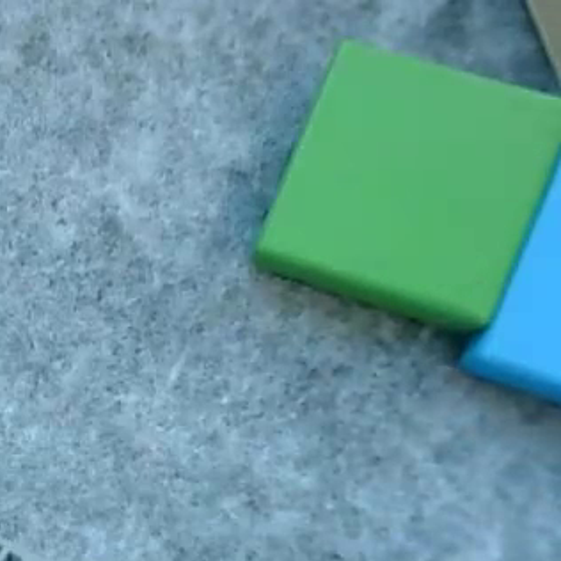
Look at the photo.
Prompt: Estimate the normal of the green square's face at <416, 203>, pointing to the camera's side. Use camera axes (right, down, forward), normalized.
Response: x=0.17, y=-0.23, z=-0.96

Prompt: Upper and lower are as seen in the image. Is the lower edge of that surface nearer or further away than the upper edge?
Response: nearer

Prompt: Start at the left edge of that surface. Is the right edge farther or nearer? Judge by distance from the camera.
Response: farther

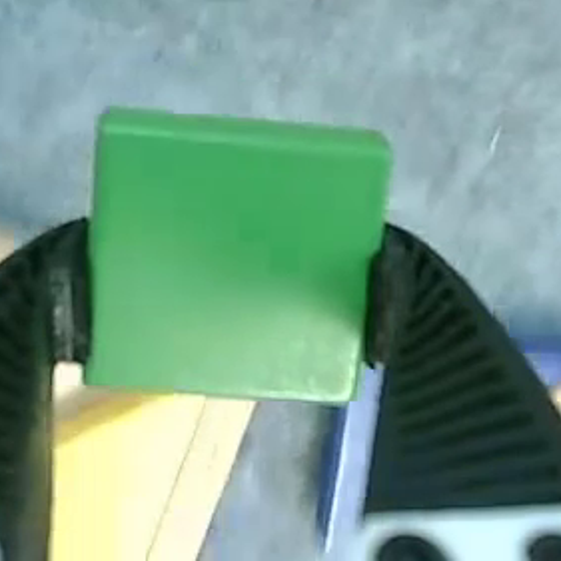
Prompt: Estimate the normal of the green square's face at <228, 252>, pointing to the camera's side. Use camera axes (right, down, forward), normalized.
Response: x=0.06, y=0.38, z=-0.92

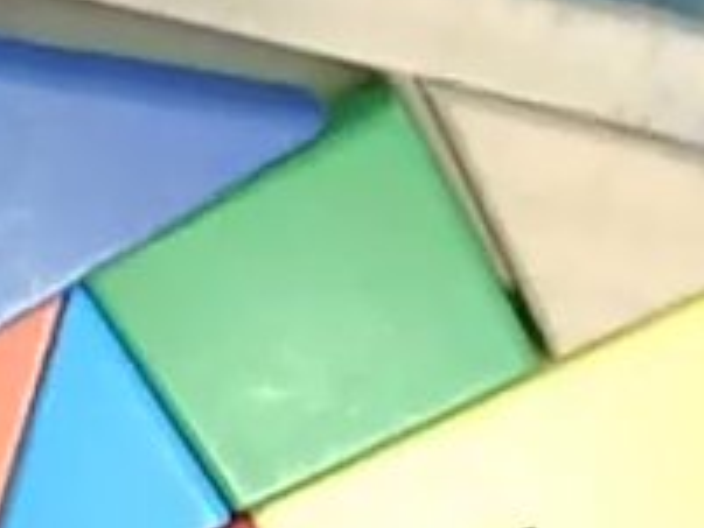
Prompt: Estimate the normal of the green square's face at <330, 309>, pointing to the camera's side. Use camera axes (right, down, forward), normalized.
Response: x=0.23, y=0.41, z=-0.88

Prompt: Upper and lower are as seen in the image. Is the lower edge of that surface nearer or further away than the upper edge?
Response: further away

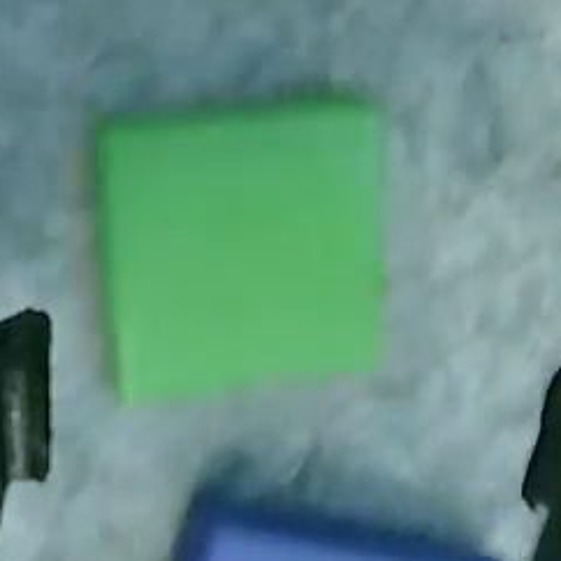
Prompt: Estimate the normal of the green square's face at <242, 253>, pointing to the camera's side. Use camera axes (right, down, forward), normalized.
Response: x=0.36, y=0.35, z=-0.86

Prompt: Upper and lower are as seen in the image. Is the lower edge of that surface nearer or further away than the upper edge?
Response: further away

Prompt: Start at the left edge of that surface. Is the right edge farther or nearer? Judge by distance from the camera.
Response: farther

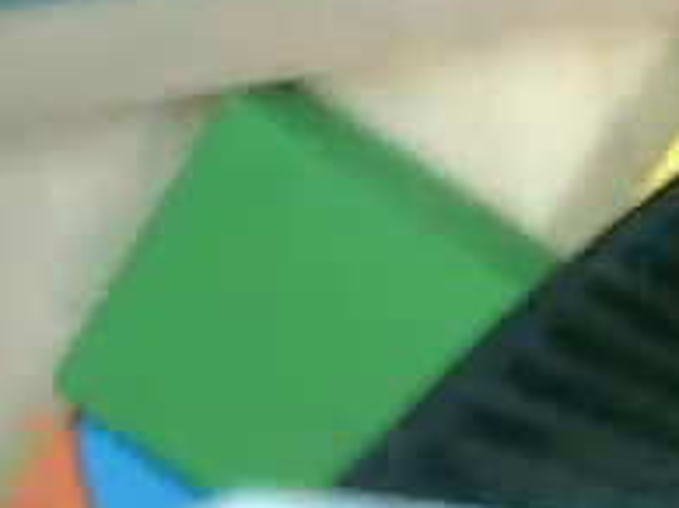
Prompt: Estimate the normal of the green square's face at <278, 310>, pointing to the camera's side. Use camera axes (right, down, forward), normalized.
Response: x=-0.45, y=0.35, z=-0.82

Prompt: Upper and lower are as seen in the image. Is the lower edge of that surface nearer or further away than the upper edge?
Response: further away

